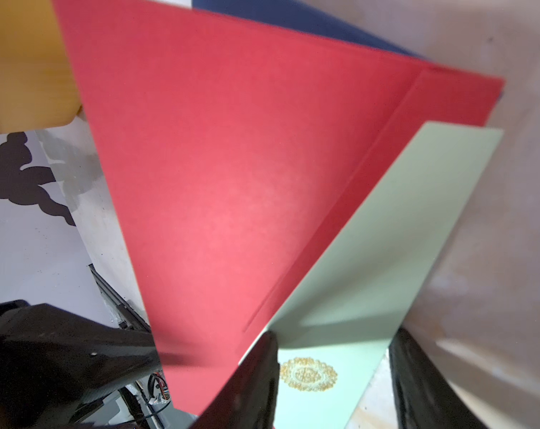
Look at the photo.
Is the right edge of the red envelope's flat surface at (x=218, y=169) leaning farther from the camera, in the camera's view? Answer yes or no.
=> no
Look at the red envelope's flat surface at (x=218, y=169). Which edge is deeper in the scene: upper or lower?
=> lower
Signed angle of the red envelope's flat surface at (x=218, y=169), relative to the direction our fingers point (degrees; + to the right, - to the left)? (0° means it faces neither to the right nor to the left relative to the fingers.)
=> -12
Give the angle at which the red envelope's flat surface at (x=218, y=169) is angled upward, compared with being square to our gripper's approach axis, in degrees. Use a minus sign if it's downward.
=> -2
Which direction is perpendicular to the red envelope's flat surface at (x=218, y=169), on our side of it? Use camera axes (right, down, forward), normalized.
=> x=-0.42, y=0.49, z=-0.76
